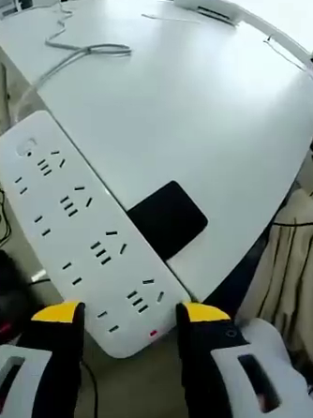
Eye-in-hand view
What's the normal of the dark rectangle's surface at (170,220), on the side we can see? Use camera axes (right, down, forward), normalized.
[0.23, -0.34, -0.91]
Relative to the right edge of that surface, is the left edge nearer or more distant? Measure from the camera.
nearer
